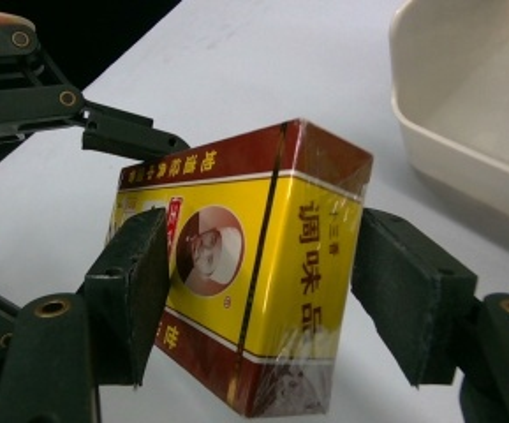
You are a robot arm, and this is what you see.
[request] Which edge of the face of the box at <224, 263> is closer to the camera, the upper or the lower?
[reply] the lower edge
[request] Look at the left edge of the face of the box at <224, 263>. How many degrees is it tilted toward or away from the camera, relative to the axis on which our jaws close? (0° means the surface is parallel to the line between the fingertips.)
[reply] 55° away from the camera
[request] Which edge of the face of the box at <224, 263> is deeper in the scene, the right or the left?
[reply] the left edge
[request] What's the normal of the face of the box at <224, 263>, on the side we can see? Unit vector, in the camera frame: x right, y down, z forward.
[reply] (-0.78, -0.19, -0.60)
